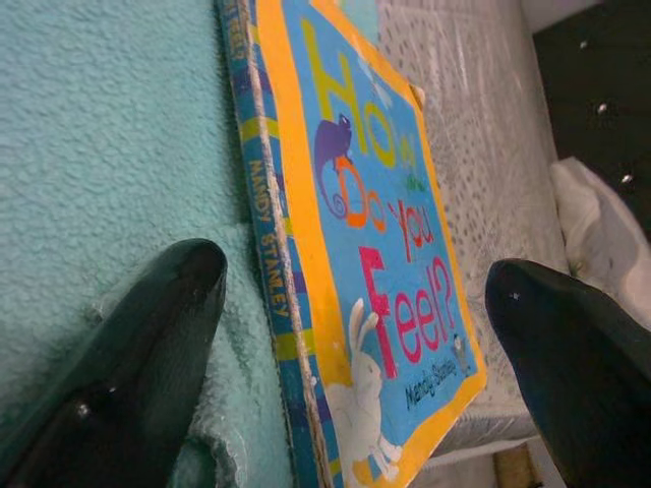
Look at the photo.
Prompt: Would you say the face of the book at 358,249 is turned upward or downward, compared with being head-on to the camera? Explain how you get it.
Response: Normal (right, down, forward): x=0.85, y=-0.23, z=-0.48
Result: up

